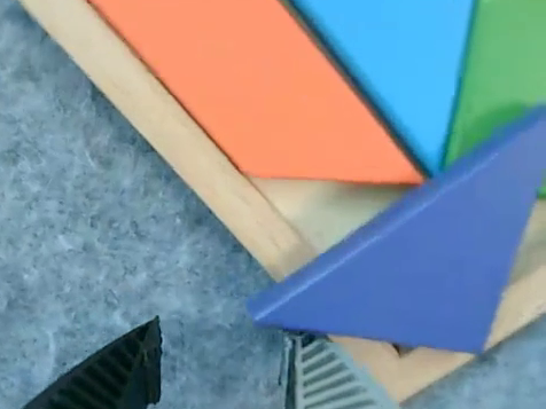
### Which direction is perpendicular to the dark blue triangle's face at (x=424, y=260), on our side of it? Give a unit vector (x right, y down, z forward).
(0.14, 0.25, -0.96)

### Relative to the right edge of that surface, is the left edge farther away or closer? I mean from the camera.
Closer.

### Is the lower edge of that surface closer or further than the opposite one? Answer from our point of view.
Further.

